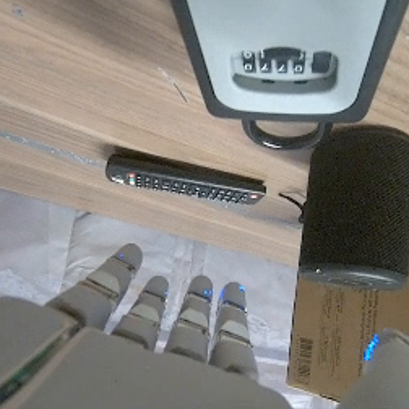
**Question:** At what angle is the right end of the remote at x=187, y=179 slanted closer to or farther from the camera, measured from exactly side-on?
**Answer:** 6° farther.

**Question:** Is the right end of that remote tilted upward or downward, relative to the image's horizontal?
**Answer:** Down.

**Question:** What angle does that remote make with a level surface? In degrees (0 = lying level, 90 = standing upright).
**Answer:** 1°.

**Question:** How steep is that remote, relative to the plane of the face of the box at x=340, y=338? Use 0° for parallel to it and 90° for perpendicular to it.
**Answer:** 57°.

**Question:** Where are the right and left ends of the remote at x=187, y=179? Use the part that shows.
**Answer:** x=264, y=195 and x=106, y=163

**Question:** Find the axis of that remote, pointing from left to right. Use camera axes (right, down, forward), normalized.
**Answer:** x=0.97, y=0.17, z=0.15

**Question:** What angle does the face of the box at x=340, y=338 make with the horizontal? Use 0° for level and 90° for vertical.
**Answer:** 90°.

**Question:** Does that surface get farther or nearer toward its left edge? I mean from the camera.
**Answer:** Farther.

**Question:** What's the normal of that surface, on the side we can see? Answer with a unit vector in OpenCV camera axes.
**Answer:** x=-0.70, y=-0.30, z=-0.64

